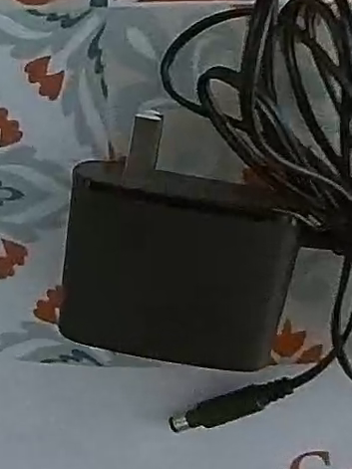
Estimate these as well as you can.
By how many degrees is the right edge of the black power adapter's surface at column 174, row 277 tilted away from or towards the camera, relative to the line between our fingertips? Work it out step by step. Normal (right, down, forward): [-0.07, 0.31, -0.95]
Line between the fingertips: [1.00, 0.01, -0.02]
Result: 3° towards the camera.
